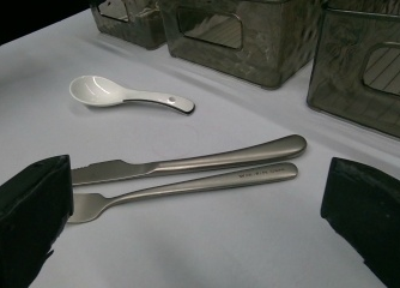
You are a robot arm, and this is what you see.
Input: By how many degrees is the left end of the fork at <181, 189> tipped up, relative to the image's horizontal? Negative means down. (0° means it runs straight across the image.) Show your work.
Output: Ends: left <66, 208>; right <297, 169>
Result: -10
